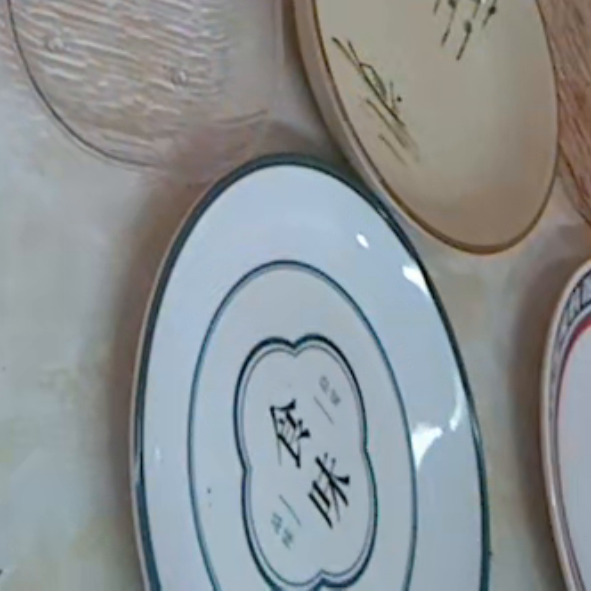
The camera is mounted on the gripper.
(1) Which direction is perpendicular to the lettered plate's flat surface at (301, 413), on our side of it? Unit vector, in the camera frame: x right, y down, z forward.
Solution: [0.73, -0.11, -0.68]
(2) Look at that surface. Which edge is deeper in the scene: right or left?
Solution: right
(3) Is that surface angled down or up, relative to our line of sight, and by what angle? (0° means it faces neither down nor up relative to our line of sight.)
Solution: 6° up
